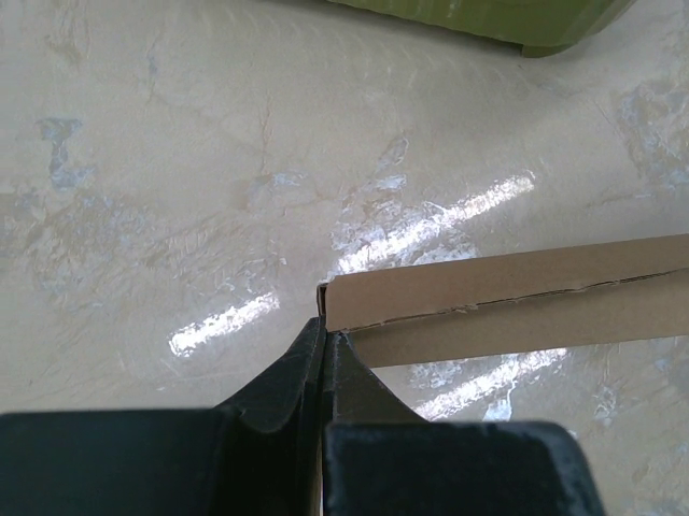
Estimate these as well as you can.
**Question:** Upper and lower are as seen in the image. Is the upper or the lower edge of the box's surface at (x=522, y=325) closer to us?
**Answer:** The upper edge

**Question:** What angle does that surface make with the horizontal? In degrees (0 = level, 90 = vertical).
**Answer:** 28°

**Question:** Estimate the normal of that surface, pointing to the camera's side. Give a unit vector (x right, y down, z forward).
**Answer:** (0.00, 0.37, -0.93)

